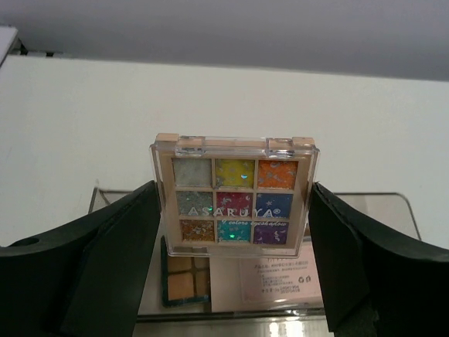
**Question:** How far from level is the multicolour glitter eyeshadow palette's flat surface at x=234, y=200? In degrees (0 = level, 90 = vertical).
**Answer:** 61°

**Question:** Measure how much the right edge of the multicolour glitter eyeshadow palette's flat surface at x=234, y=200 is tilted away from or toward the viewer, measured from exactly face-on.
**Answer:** toward by 4°

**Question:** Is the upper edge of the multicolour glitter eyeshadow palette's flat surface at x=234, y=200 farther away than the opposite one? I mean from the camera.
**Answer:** no

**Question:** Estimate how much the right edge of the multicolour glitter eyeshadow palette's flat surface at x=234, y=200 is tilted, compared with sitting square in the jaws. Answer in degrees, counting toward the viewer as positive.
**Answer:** 1

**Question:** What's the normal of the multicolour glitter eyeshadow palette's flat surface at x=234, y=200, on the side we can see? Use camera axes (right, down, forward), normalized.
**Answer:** (-0.08, 0.53, -0.85)

